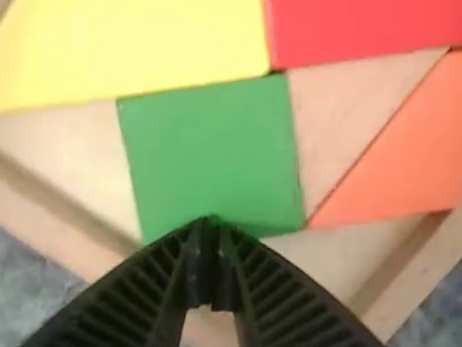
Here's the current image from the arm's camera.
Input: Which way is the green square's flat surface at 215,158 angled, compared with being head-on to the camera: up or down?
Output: Down.
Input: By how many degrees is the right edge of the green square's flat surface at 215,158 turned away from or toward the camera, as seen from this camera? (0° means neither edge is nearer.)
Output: 3 degrees toward the camera.
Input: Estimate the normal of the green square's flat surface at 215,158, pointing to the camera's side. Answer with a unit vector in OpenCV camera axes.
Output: (-0.02, 0.30, -0.95)
